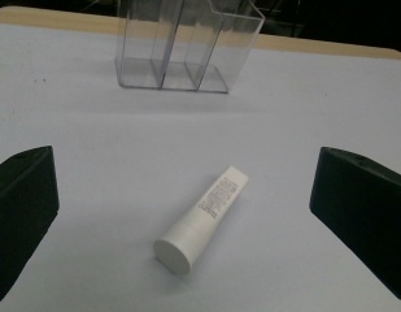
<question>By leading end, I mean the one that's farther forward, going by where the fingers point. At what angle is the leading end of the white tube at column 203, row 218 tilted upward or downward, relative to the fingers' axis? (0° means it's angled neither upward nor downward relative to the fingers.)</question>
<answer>17° up</answer>
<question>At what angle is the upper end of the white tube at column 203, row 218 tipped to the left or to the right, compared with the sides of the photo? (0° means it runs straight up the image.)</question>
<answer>38° right</answer>
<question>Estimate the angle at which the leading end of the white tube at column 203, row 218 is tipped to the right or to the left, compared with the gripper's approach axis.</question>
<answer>36° right</answer>
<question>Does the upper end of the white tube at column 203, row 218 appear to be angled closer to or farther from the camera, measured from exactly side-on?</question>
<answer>farther</answer>
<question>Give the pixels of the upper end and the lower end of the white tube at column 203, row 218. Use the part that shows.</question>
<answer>column 240, row 171 and column 166, row 266</answer>
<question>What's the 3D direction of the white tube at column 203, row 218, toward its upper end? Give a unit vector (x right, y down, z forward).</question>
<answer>[0.48, -0.47, 0.74]</answer>
